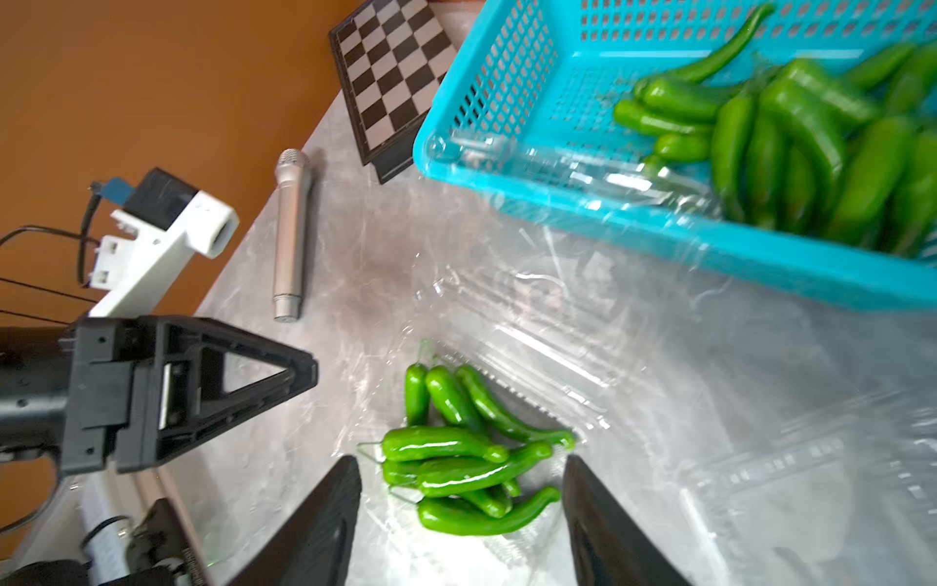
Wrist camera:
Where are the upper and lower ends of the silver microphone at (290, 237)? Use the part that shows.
(295, 149) and (287, 322)

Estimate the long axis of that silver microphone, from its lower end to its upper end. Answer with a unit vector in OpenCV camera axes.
x=-0.14, y=-0.94, z=0.32

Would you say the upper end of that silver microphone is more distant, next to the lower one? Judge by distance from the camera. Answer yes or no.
yes

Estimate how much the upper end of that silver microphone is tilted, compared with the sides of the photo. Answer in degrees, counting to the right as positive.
3

